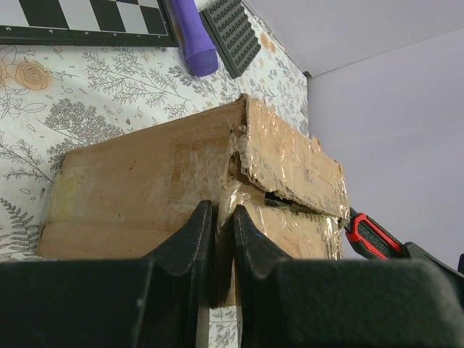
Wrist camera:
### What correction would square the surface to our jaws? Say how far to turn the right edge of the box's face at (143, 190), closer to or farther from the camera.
Turn it farther from the camera by 38 deg.

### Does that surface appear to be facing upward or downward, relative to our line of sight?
Up.

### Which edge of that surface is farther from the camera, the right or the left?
Left.

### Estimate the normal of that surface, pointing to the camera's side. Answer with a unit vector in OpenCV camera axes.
x=-0.60, y=-0.27, z=-0.75

